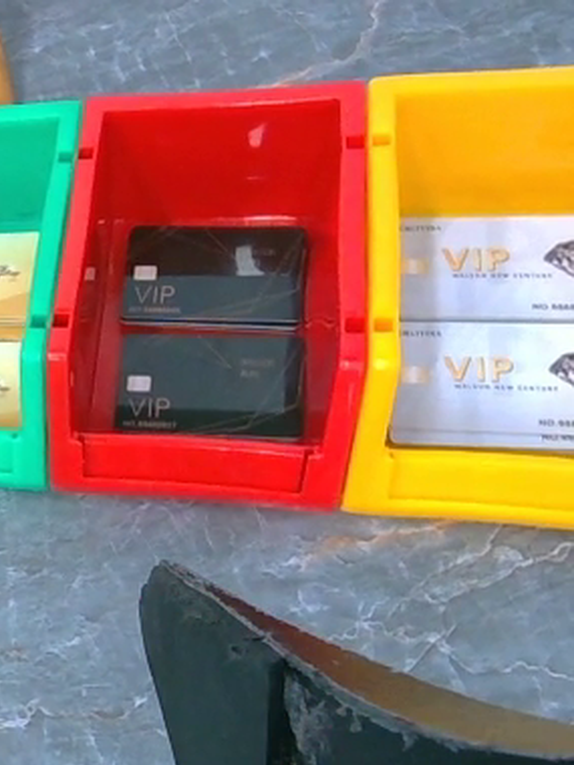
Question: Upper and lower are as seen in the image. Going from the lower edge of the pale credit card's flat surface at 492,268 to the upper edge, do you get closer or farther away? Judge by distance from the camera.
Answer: farther away

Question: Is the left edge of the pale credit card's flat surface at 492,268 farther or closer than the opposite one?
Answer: closer

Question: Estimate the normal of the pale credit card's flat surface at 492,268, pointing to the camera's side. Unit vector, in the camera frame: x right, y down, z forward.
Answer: [0.13, -0.43, -0.89]

